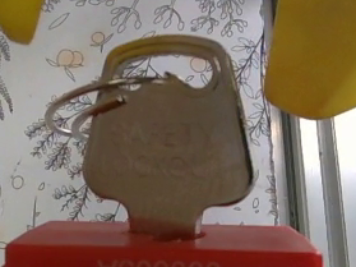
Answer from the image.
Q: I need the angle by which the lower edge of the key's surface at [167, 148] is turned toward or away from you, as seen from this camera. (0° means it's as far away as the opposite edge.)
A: toward me by 1°
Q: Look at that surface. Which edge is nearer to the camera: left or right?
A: the right edge
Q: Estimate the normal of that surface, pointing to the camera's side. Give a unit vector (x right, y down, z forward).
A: (-0.17, -0.05, -0.98)
